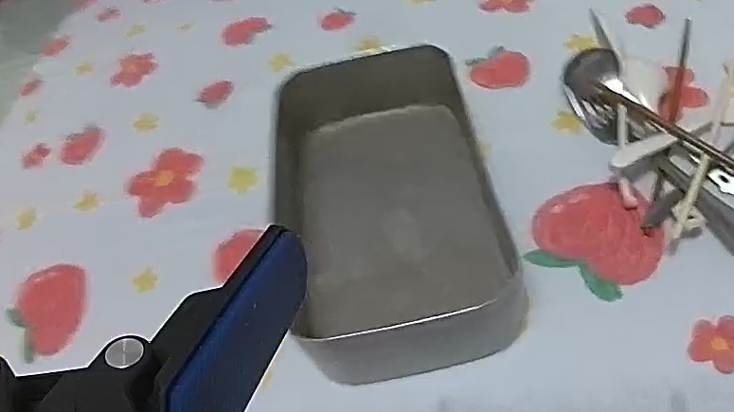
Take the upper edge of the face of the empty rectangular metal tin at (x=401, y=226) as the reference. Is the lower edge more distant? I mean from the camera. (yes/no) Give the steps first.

Normal (right, down, forward): x=-0.22, y=-0.62, z=-0.75
Result: No

